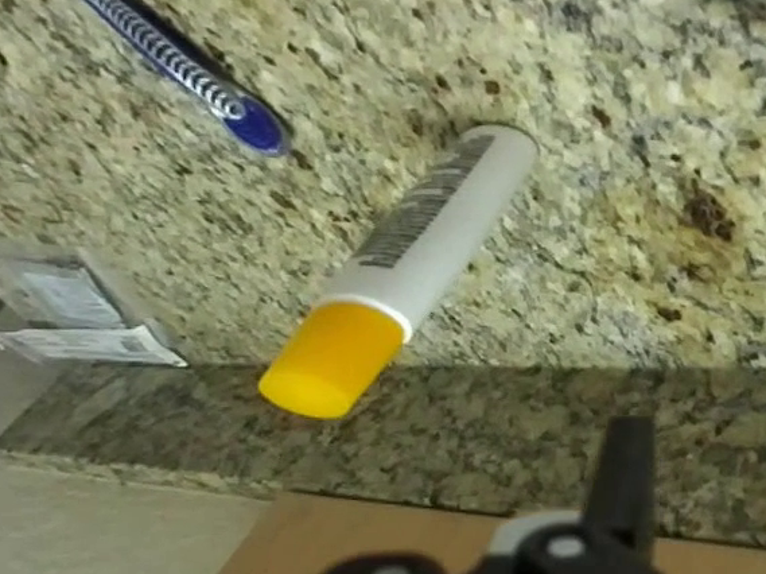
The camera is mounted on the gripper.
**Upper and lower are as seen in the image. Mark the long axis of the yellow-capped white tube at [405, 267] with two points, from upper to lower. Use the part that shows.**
[515, 125] and [291, 415]

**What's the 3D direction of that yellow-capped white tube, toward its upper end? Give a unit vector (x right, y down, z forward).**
(0.54, -0.73, 0.41)

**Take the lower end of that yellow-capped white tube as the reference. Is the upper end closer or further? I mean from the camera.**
further

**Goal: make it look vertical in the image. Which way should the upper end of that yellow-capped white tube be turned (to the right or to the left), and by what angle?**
turn it 38° to the left

